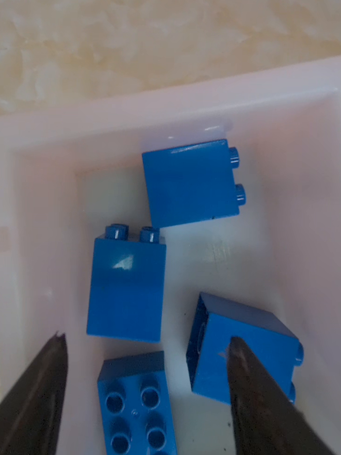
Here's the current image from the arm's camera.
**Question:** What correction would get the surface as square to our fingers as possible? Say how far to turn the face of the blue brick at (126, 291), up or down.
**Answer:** Turn it 32 degrees down

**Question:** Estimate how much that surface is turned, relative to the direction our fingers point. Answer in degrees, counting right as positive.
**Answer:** -3

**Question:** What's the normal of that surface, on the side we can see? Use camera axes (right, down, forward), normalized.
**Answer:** x=0.03, y=0.06, z=-1.00

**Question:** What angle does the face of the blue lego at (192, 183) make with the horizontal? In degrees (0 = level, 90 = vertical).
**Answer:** 3 degrees

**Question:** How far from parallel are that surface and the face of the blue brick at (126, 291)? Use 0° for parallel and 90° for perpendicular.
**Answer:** 3 degrees

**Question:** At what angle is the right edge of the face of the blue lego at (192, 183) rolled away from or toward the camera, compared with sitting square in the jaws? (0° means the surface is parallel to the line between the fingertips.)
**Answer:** 4 degrees toward

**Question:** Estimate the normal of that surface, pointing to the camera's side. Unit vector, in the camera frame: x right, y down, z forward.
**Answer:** x=0.00, y=0.11, z=-0.99

